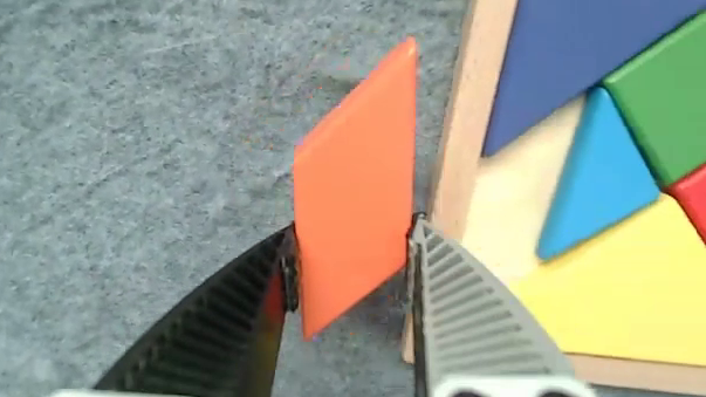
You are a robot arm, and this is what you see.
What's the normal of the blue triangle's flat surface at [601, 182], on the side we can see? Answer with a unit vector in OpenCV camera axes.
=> (0.01, 0.30, -0.95)
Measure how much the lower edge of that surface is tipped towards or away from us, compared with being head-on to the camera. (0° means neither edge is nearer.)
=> 17 degrees away from us.
